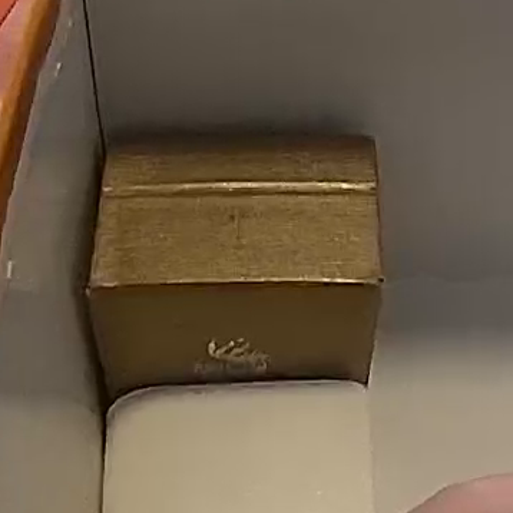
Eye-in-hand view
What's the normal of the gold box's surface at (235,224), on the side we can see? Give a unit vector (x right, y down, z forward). x=0.04, y=-0.62, z=-0.78
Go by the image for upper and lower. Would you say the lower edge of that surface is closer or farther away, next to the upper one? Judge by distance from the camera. closer
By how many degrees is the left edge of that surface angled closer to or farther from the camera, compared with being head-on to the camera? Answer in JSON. {"direction": "closer", "degrees": 2}
